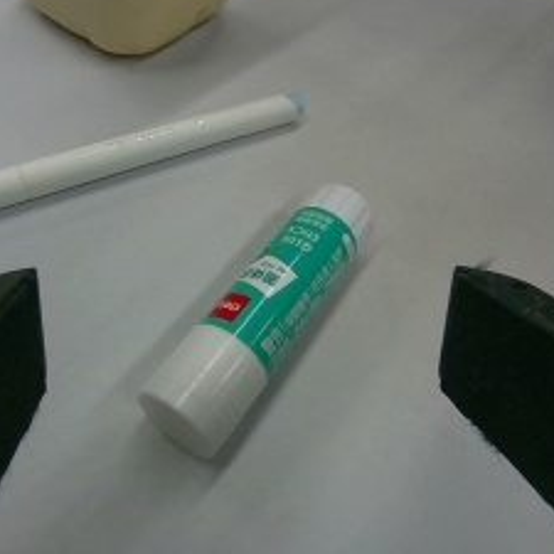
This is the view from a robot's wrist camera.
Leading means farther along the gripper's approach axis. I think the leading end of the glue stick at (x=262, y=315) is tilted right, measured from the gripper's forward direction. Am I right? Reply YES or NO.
YES

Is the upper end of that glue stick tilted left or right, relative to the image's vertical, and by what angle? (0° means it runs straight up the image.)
Right by 38 deg.

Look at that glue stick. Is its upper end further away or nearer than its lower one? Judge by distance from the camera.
Further away.

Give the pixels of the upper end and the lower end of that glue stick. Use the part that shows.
(x=356, y=193) and (x=168, y=437)

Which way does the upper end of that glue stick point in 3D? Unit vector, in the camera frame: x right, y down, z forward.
(0.52, -0.67, 0.53)

